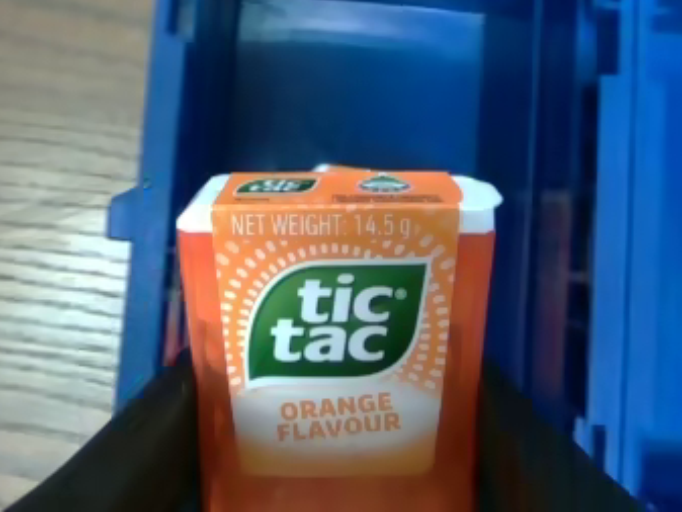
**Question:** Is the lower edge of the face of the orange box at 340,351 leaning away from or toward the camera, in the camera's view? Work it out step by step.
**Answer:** Normal (right, down, forward): [-0.02, 0.36, -0.93]
Result: away

